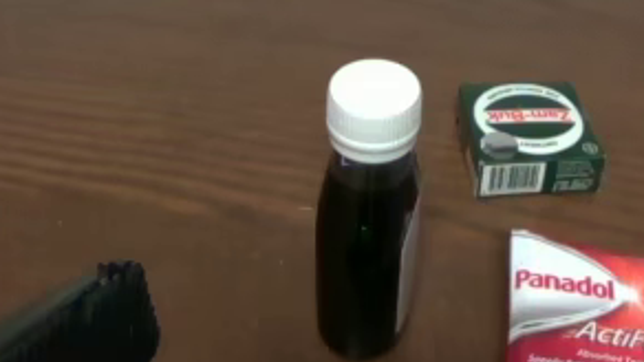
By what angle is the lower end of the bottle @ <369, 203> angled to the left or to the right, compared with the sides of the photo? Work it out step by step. Ends: lower <356, 358>; upper <382, 60>
Result: 5° left
